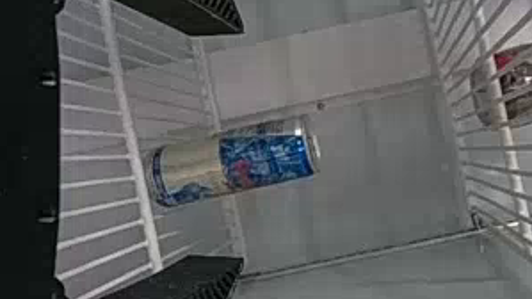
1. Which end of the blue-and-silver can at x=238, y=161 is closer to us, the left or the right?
Right
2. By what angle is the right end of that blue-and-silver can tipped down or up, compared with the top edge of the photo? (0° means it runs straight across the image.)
14° up
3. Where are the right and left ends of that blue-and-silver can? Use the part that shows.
x=316, y=141 and x=148, y=184
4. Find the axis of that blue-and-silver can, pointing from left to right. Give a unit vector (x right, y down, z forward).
x=0.92, y=-0.24, z=-0.30
